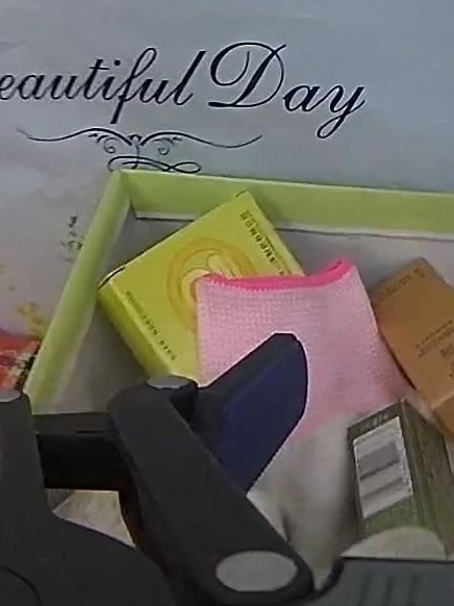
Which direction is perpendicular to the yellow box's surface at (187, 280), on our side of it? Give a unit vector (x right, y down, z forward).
(0.37, -0.26, -0.89)

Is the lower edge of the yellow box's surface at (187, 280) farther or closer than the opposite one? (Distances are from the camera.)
Closer.

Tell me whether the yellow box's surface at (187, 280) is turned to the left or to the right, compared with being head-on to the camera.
Right.

